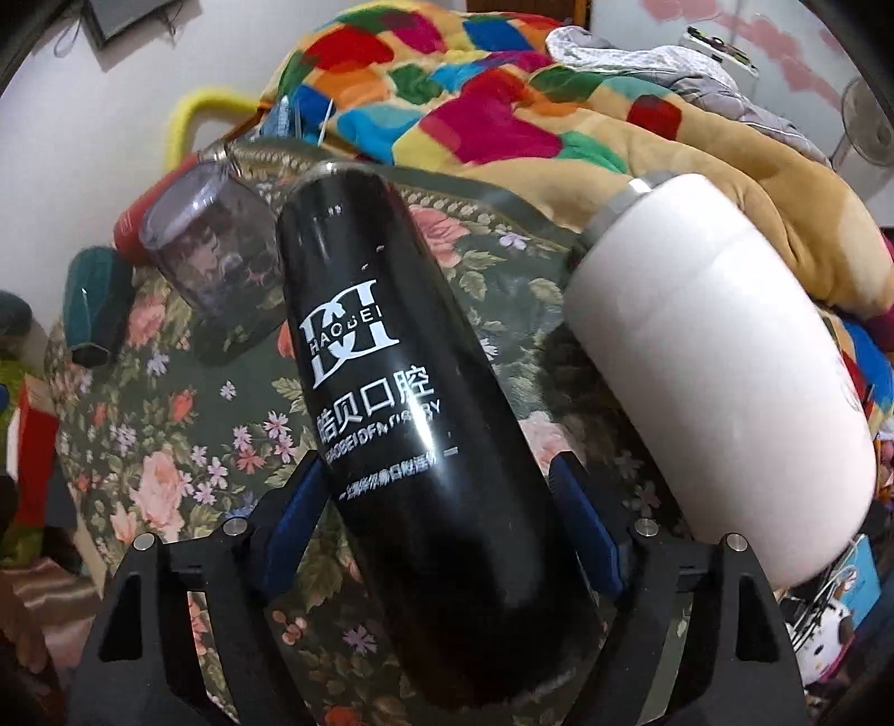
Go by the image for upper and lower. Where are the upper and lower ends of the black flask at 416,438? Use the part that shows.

317,165 and 535,697

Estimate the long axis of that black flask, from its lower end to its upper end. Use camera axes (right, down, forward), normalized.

[-0.39, -0.85, 0.34]

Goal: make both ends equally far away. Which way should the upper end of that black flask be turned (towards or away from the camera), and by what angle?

Turn it towards the camera by 23 degrees

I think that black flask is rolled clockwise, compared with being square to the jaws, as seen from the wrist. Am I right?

No

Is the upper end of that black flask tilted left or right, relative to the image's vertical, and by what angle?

Left by 22 degrees

